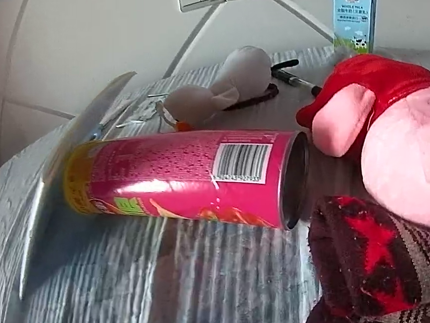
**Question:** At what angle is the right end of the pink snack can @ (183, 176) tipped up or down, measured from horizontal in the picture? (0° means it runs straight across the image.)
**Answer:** 1 deg down

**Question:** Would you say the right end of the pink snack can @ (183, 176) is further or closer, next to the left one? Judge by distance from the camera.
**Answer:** Closer

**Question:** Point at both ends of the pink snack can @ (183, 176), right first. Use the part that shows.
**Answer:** (305, 184) and (63, 180)

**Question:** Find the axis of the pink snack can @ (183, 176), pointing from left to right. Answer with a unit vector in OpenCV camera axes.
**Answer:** x=0.88, y=0.05, z=-0.48

